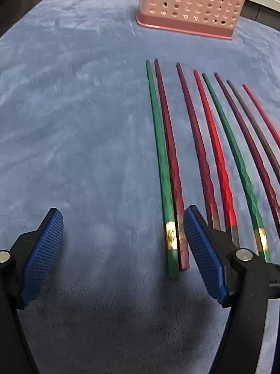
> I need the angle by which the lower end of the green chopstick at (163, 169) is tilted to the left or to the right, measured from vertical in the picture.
right by 7 deg
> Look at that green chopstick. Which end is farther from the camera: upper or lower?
upper
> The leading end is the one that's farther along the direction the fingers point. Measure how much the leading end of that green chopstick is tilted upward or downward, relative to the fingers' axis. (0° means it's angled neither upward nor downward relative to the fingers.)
up by 38 deg
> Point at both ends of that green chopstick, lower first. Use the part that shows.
(173, 278) and (147, 60)
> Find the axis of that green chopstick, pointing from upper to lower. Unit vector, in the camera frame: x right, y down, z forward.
x=0.05, y=0.89, z=-0.45
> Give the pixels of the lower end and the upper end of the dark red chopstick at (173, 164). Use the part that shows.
(184, 270) and (155, 58)
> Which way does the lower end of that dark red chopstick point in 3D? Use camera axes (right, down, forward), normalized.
x=0.04, y=0.89, z=-0.45
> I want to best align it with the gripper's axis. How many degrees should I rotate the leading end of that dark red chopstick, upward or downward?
turn it down by 38 deg
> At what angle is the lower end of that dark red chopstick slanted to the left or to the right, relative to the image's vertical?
right by 8 deg
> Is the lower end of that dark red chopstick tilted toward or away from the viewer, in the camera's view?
toward
